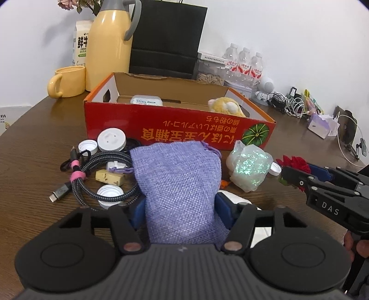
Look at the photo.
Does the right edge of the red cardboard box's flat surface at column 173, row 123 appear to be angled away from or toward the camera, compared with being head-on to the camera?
away

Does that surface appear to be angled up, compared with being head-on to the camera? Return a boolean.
false

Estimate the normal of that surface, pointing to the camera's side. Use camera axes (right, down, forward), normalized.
[0.18, 0.62, -0.76]

